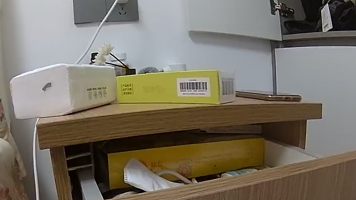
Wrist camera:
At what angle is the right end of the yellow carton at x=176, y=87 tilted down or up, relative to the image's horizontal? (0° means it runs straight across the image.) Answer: 1 degree up
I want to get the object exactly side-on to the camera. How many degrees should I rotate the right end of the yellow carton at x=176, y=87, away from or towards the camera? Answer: turn it 35 degrees away from the camera
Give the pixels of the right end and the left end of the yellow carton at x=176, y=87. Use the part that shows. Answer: x=235, y=88 and x=116, y=89
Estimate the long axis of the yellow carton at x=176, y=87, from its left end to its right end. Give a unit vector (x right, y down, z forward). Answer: [0.84, 0.01, -0.55]
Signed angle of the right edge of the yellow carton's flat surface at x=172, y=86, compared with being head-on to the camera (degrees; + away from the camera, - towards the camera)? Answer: -35
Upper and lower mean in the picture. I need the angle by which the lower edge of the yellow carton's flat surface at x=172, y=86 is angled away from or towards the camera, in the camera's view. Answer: 1 degree away
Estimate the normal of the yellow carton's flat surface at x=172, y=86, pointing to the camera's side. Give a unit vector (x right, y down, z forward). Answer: [-0.55, 0.05, -0.83]
